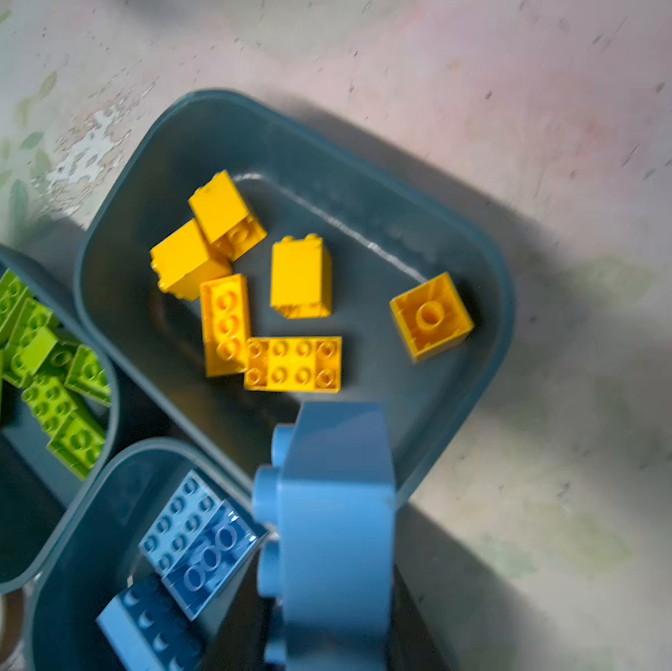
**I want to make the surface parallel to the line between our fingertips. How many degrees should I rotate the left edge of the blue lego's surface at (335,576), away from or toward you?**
Turn it 5° toward me.

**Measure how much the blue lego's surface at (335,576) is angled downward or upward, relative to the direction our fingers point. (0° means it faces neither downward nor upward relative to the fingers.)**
13° up.

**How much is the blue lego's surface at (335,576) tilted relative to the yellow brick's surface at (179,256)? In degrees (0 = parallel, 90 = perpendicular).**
24°.

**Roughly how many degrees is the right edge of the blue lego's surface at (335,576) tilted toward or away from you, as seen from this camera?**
2° toward.

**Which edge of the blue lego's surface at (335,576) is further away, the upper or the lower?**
Lower.

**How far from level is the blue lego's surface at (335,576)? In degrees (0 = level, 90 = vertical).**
24°.

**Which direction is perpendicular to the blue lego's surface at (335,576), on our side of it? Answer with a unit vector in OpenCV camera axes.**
x=-0.02, y=0.20, z=-0.98

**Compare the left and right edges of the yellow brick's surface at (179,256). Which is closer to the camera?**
Right.

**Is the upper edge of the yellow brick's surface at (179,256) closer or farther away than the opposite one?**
Farther away.

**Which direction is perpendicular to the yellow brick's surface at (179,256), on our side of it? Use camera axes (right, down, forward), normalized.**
x=-0.25, y=-0.13, z=-0.96

